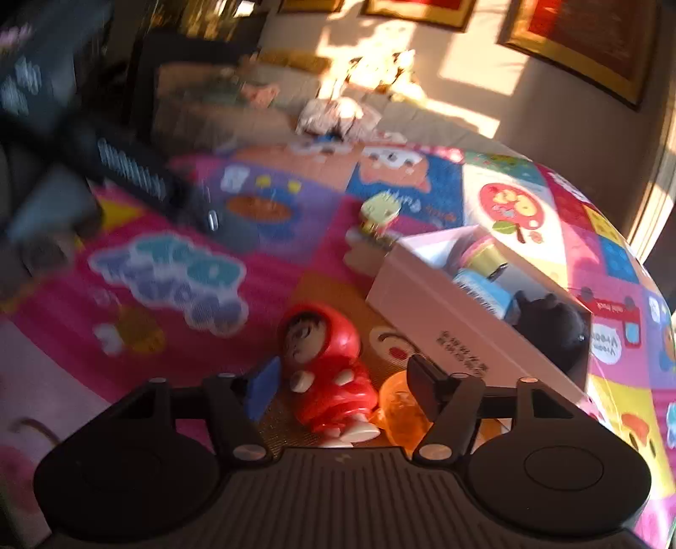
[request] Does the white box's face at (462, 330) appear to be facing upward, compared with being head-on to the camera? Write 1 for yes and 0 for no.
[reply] 0
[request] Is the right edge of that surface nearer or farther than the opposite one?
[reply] nearer
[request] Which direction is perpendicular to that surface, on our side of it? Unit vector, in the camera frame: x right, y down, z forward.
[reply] x=-0.69, y=0.16, z=-0.71
